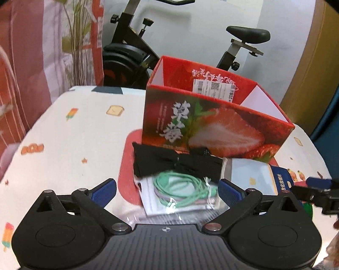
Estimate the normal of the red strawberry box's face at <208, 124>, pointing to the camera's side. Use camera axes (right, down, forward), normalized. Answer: x=-0.07, y=0.64, z=-0.76
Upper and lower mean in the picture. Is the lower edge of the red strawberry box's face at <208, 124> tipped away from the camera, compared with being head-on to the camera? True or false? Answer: true
